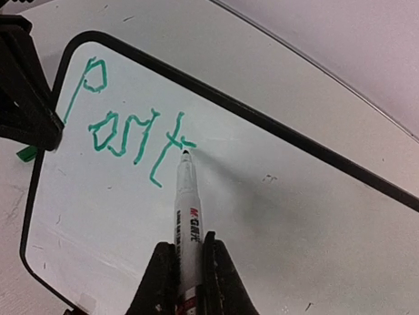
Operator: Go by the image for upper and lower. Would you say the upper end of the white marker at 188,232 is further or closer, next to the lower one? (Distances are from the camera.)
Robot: further
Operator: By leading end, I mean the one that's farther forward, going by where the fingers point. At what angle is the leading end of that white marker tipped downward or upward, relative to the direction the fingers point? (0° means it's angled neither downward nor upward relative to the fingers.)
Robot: down by 8 degrees
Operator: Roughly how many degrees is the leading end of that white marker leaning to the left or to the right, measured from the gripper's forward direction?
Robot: left by 1 degree
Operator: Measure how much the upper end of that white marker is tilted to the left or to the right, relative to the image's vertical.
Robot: left by 2 degrees
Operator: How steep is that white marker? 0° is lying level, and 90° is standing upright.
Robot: 27 degrees
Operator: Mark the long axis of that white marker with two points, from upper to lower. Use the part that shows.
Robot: 185,150 and 192,314
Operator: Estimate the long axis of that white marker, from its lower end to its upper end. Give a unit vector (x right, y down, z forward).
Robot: [-0.09, -0.48, 0.87]
